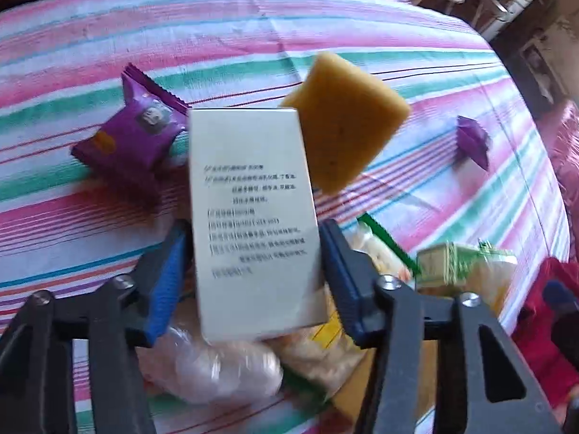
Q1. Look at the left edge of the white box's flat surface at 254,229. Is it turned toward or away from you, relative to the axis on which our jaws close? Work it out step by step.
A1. Normal (right, down, forward): (0.29, -0.19, -0.94)
Line between the fingertips: (0.99, -0.01, 0.13)
Result: Toward me.

